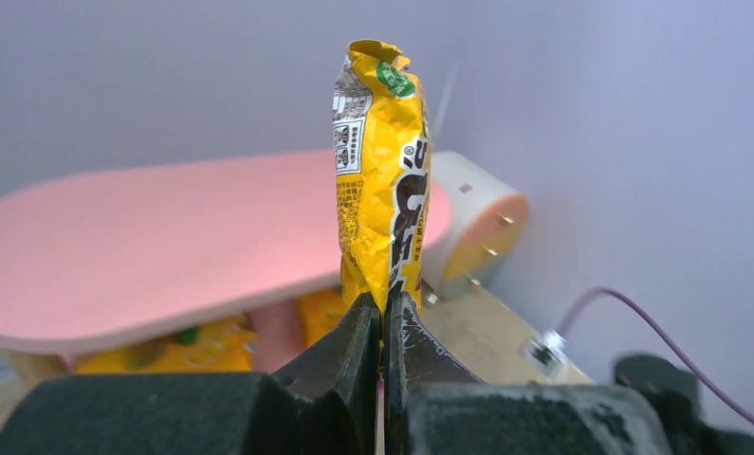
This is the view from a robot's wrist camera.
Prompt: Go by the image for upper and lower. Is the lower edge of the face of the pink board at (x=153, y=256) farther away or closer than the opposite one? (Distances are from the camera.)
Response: closer

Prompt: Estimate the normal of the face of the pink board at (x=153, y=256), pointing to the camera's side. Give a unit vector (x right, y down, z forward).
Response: x=0.18, y=-0.76, z=-0.63

